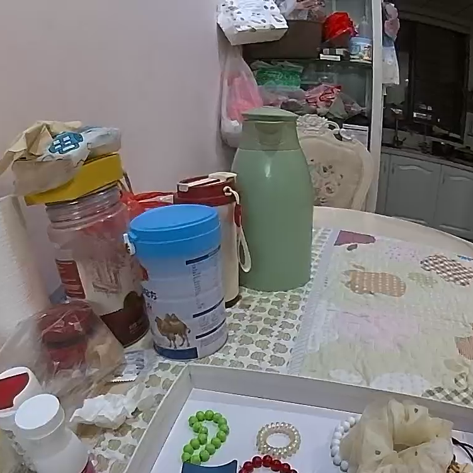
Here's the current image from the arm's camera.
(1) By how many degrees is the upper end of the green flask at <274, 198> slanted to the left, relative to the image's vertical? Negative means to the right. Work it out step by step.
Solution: Ends: upper <264, 107>; lower <282, 290>
Result: 6
